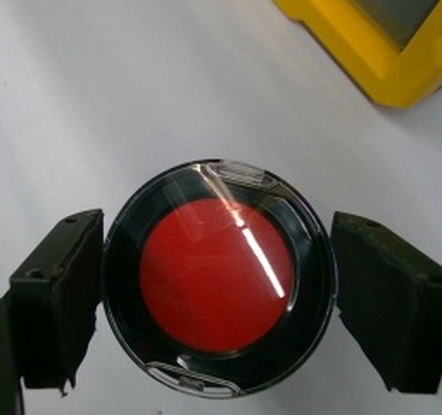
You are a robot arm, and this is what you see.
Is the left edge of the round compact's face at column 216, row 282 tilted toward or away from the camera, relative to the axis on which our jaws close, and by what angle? Away by 3°
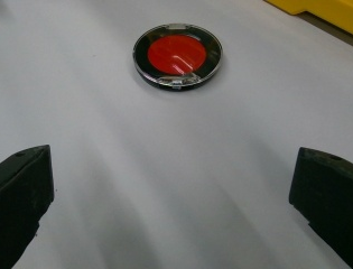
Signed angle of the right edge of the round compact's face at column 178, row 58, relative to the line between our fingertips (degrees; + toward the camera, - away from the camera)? 4
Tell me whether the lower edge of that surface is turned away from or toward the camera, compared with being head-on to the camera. Toward
